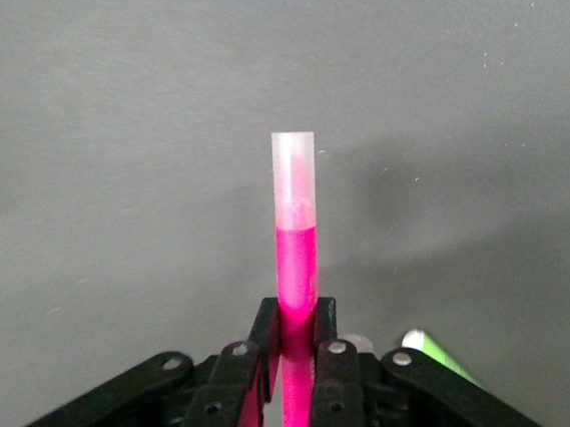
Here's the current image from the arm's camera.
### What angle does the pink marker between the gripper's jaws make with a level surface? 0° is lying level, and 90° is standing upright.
2 deg.

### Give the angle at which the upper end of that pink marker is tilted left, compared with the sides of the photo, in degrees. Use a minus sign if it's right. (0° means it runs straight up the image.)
1

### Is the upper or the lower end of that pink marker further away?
The lower end.

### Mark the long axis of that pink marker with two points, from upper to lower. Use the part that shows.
294,132 and 299,426

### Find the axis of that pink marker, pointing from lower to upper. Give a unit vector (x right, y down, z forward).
x=-0.02, y=-0.98, z=-0.21

